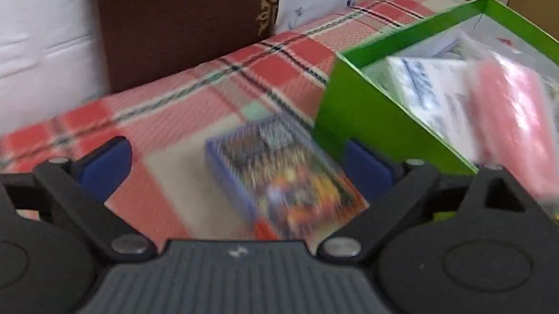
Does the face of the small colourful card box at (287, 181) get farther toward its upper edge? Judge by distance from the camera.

yes

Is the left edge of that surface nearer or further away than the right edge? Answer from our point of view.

nearer

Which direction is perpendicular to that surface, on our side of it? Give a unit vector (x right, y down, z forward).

[0.12, -0.63, -0.77]

